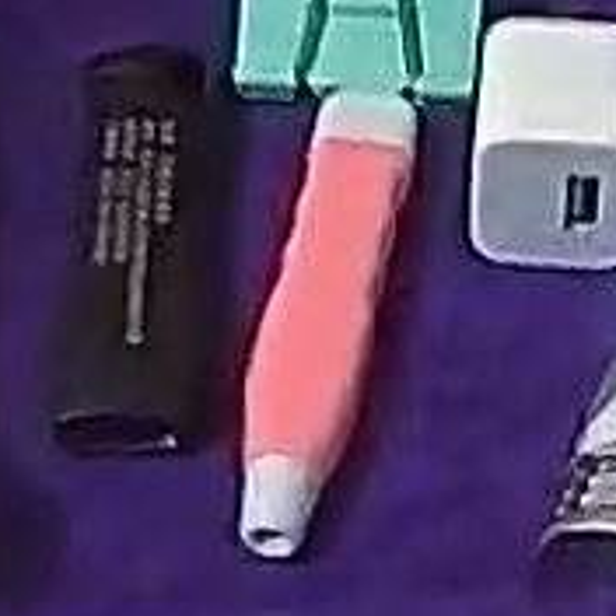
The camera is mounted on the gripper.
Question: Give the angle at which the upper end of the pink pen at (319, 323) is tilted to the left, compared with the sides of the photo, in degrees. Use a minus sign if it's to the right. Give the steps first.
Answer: Ends: upper (377, 91); lower (262, 555)
Result: -14

